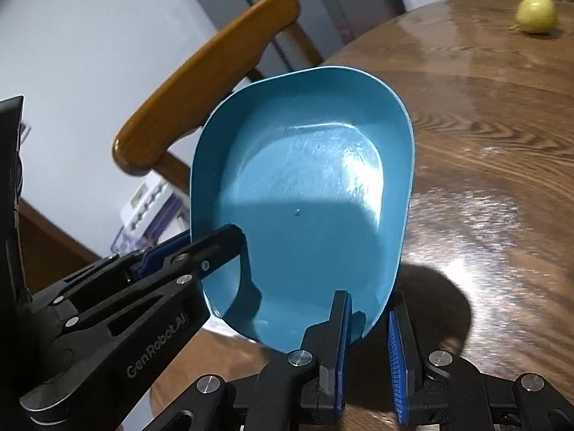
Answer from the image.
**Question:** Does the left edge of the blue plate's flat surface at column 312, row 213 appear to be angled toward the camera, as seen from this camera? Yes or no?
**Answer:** No.

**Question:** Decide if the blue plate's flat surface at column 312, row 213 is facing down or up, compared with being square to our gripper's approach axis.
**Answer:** Up.

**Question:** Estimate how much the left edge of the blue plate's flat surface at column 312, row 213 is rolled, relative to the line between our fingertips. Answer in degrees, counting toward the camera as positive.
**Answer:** -19

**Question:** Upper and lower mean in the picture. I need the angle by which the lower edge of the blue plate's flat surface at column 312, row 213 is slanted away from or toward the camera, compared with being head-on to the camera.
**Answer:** 11° toward.

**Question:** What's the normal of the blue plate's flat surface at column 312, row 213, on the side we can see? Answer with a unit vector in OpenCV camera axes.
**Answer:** x=-0.56, y=-0.15, z=-0.81

